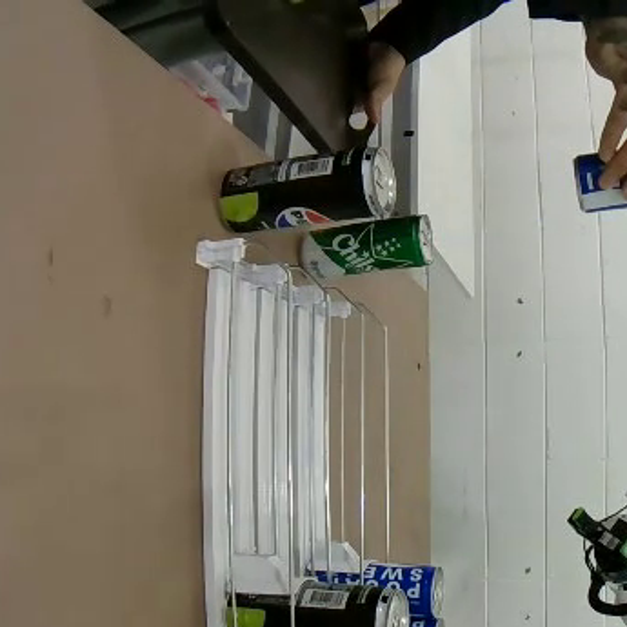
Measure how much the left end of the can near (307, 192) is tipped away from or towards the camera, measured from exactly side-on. Away by 23 degrees
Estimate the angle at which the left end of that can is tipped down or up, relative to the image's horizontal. Down by 8 degrees
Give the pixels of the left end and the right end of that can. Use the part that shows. (219, 205) and (395, 181)
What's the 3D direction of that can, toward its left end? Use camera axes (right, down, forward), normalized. (-0.92, 0.06, 0.38)
